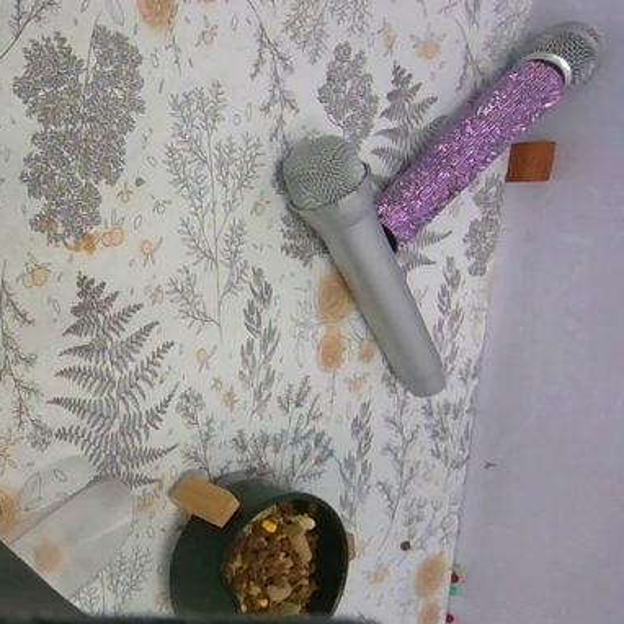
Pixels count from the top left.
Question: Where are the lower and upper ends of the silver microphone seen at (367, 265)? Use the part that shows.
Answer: (431, 395) and (304, 139)

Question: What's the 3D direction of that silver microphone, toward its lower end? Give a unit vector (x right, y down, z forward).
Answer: (0.36, 0.68, 0.63)

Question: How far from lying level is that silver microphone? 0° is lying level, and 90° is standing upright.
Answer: 5°.

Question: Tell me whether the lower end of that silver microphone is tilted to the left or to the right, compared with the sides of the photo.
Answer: Right.

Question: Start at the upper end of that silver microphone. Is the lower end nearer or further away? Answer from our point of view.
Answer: Further away.

